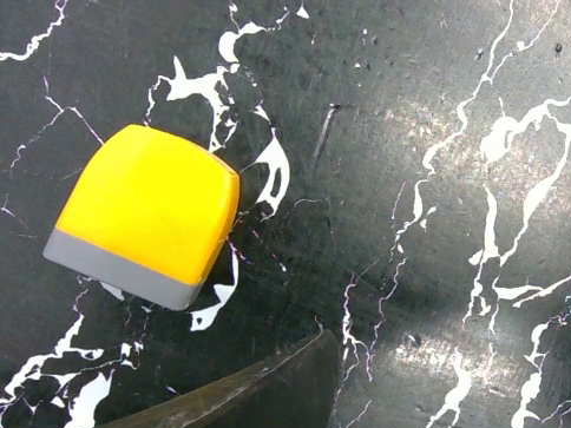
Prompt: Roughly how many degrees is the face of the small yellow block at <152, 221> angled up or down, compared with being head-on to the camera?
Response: Down by 1 deg.

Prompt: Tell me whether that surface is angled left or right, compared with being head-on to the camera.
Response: Left.

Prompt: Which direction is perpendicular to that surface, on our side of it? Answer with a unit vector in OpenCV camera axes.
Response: [-0.08, -0.01, -1.00]

